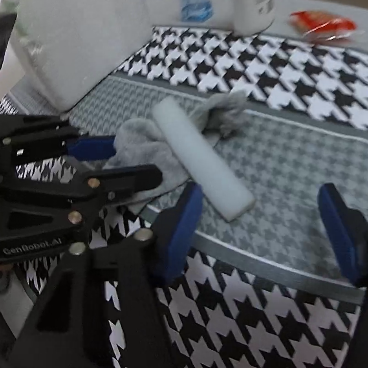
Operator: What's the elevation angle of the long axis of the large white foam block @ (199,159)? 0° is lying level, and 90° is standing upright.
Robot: 9°
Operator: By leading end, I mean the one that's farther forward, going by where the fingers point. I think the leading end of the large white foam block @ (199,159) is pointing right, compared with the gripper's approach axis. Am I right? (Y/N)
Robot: N
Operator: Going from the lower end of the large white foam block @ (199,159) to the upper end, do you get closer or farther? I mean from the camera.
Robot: Farther
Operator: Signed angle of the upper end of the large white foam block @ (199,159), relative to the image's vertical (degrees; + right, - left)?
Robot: -36
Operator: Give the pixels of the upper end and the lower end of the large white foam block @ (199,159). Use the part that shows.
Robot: (160,101) and (242,214)
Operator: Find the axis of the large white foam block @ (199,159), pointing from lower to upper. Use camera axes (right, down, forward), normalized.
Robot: [-0.50, -0.76, 0.41]
